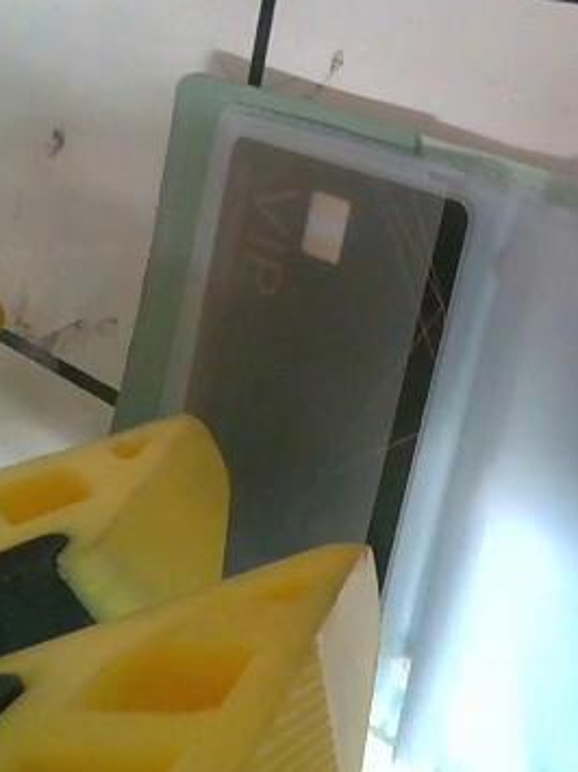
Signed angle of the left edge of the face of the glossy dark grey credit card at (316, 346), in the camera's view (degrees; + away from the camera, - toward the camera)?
43
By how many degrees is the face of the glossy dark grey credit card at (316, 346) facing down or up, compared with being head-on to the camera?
7° down.
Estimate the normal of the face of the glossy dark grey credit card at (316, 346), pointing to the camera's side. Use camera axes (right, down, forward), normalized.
[-0.70, 0.13, -0.70]
